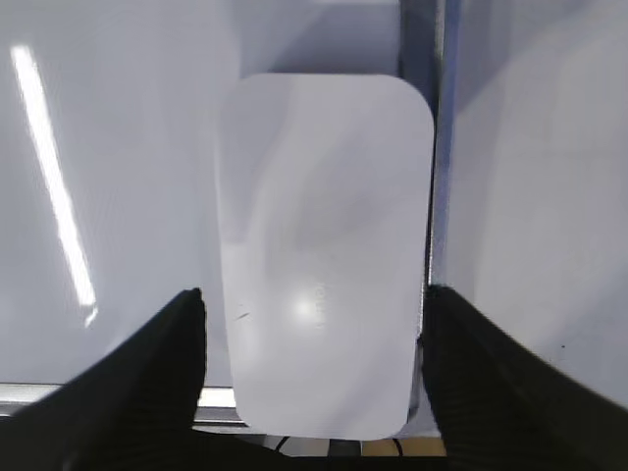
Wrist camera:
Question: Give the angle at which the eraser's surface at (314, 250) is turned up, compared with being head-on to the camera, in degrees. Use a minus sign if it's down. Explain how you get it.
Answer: Normal (right, down, forward): [-0.08, 0.38, -0.92]
Result: -24

